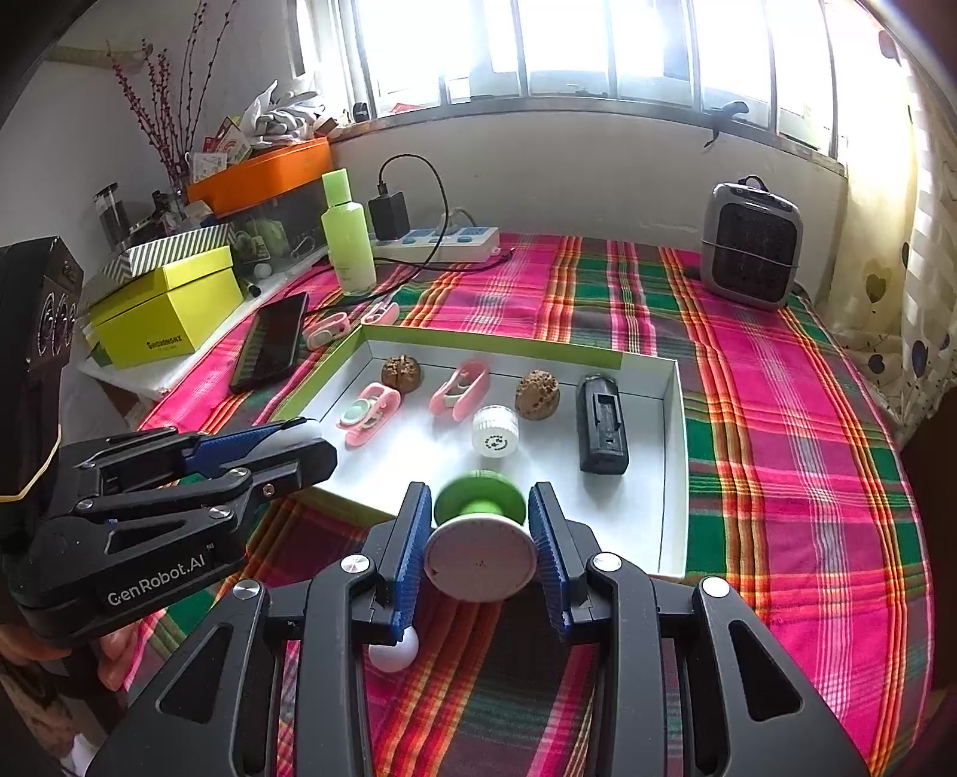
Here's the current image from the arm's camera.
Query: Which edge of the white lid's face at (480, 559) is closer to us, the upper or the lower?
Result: Upper.
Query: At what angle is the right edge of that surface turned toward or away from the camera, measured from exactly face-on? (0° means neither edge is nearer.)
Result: Away by 1 deg.
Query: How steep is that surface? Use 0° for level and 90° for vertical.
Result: 62 deg.
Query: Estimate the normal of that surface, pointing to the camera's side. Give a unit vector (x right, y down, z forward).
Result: x=0.01, y=0.23, z=-0.97
